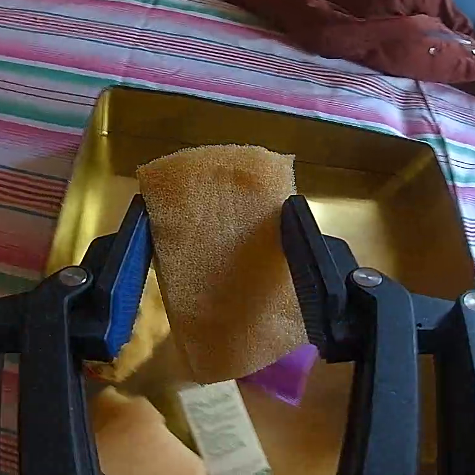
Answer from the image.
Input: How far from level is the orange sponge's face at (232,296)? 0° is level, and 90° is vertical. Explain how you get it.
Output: Normal (right, down, forward): (0.26, 0.12, -0.96)
Up: (0.29, -0.37, -0.89)
Result: 28 degrees
